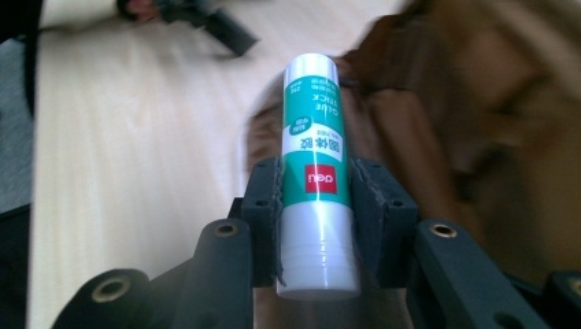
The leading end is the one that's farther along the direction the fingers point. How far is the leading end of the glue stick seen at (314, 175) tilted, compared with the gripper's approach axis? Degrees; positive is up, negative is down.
41
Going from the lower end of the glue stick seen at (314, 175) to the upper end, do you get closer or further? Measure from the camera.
Further
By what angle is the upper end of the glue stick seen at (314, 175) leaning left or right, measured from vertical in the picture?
0°
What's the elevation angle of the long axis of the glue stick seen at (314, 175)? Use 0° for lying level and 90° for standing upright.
1°
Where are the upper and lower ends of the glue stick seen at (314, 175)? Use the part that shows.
(313, 53) and (314, 299)
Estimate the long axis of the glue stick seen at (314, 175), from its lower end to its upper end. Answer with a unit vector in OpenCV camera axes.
(0.04, -0.85, 0.53)
